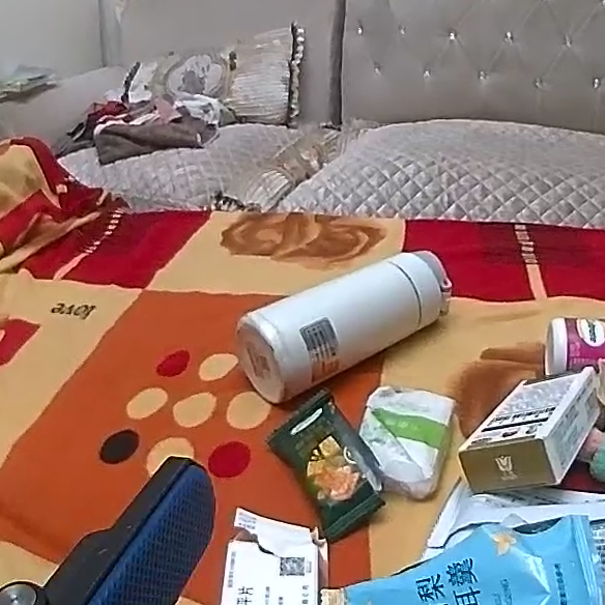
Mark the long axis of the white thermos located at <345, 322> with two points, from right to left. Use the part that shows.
<446, 273> and <244, 372>
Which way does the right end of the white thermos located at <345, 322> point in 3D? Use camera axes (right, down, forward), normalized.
x=0.80, y=-0.35, z=0.49
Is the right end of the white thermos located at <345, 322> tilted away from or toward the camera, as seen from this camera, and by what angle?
Away by 33 degrees.
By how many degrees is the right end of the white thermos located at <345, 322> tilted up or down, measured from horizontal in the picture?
Up by 26 degrees.
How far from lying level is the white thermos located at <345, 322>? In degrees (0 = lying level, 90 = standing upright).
0 degrees.
